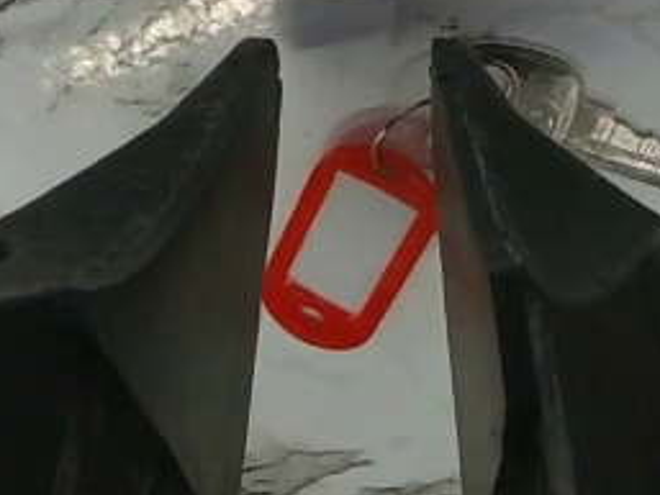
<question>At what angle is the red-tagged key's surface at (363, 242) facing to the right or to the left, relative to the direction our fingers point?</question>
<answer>left by 10°</answer>
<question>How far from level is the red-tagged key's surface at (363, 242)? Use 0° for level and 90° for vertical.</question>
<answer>2°</answer>
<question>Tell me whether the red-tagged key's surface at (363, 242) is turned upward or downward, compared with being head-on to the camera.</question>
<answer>down</answer>
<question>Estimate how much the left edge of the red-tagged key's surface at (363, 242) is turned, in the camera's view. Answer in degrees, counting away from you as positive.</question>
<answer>14</answer>
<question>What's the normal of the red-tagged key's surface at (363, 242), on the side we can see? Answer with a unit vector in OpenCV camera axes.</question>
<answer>(-0.20, 0.67, -0.71)</answer>
